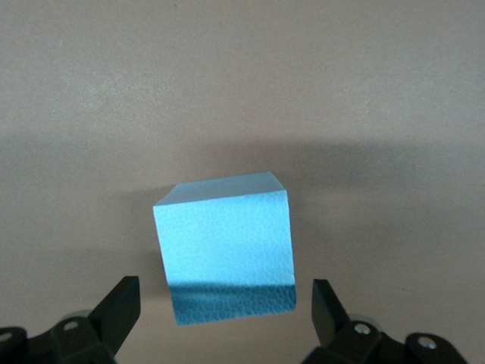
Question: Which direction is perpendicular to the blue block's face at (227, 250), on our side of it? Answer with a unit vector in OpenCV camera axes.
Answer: [0.05, 0.15, -0.99]

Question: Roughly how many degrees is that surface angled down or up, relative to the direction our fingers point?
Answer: Down by 4 degrees

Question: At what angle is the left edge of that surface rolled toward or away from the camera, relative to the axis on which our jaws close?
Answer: Toward by 3 degrees

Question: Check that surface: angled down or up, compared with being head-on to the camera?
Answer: Down

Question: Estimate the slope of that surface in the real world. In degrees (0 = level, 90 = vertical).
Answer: 0 degrees

